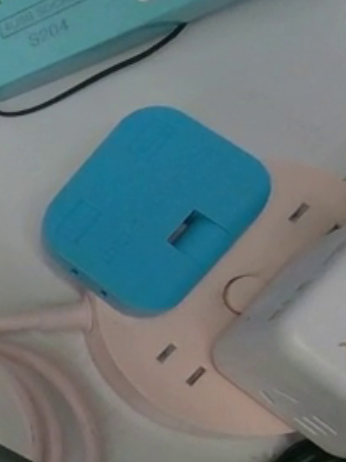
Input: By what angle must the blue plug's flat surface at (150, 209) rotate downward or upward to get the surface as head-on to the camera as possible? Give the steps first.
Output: Normal (right, down, forward): x=0.24, y=-0.22, z=-0.95
Result: Turn it 14° down
